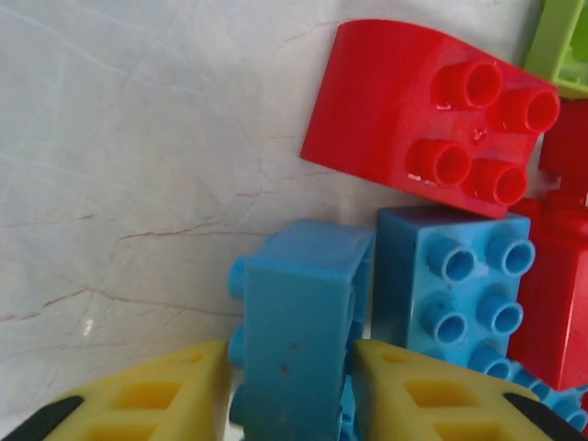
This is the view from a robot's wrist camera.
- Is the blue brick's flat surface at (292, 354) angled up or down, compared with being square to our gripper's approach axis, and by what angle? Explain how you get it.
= Normal (right, down, forward): (-0.22, 0.24, -0.95)
Fingers: (-0.02, -0.44, 0.90)
Result: 11° up
